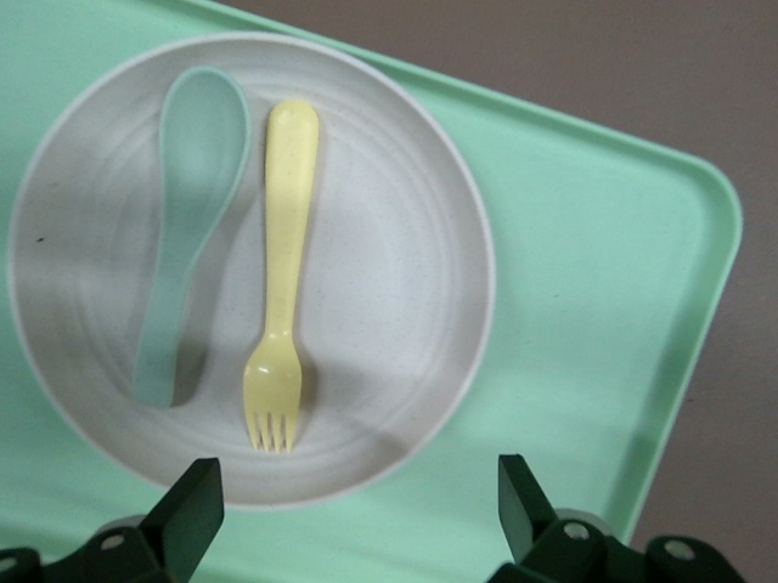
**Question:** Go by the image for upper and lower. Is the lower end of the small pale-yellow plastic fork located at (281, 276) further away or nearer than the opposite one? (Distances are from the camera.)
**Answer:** further away

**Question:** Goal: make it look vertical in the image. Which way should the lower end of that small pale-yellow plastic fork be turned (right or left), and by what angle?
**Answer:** turn it 4 deg right

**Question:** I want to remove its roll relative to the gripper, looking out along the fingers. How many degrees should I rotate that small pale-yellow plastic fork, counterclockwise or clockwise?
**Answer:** turn it 7 deg counterclockwise

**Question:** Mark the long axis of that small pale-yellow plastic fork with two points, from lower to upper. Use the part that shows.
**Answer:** (268, 451) and (294, 99)

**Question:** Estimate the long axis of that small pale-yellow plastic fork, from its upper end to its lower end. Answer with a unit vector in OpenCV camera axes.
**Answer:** x=-0.11, y=0.98, z=0.16

